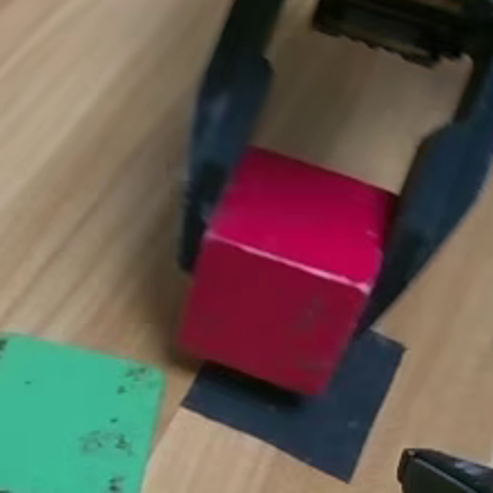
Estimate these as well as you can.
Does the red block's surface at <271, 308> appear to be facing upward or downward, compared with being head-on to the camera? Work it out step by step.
Normal (right, down, forward): (-0.30, 0.57, -0.76)
Result: downward

